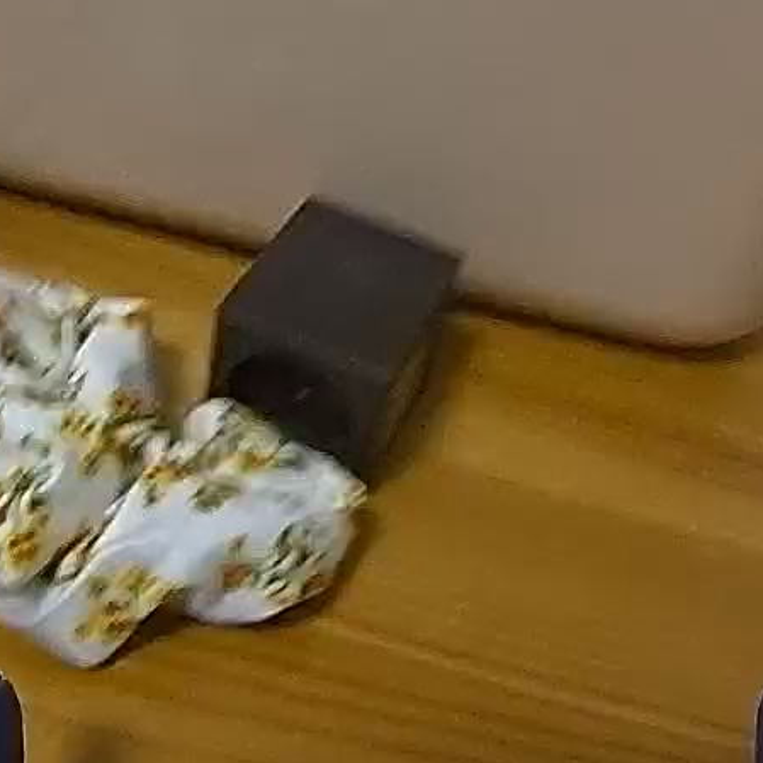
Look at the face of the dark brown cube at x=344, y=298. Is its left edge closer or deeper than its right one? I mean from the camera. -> closer
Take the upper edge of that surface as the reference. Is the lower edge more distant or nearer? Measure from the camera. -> nearer
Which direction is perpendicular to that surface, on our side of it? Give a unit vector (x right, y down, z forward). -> x=0.18, y=-0.70, z=-0.69
